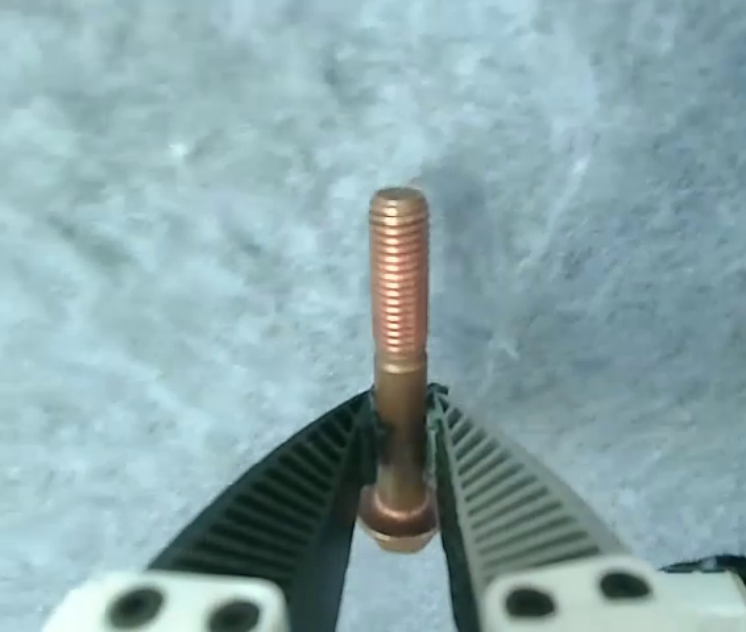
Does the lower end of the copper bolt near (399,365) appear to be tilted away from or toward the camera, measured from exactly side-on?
away
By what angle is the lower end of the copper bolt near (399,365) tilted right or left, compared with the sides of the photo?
right by 1°
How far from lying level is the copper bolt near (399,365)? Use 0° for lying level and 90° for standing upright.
12°
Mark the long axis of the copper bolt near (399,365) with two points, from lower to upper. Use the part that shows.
(402,551) and (396,188)
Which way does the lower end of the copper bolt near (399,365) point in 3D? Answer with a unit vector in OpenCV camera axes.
[0.03, 0.88, 0.47]
